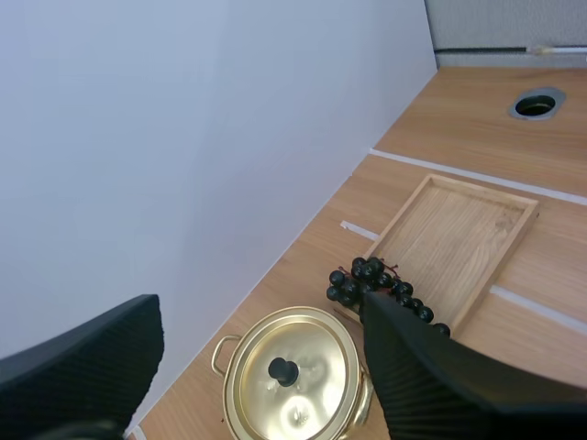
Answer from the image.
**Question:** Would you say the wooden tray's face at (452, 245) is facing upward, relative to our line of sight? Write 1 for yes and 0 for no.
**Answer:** 1

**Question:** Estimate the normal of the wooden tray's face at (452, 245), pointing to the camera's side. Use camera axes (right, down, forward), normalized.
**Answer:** (-0.43, -0.60, -0.68)

